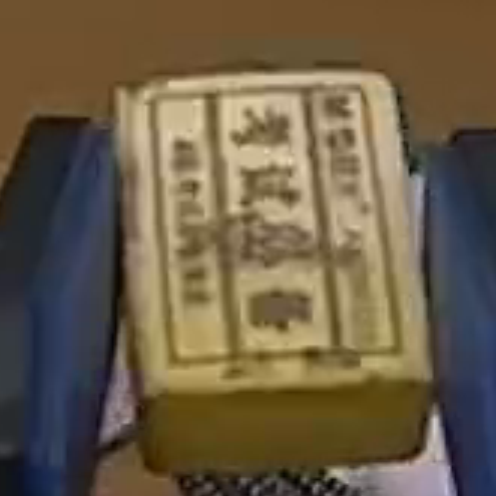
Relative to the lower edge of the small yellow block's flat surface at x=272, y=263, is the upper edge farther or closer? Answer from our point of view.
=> Farther.
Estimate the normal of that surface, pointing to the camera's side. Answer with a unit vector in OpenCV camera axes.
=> (-0.04, -0.59, -0.81)
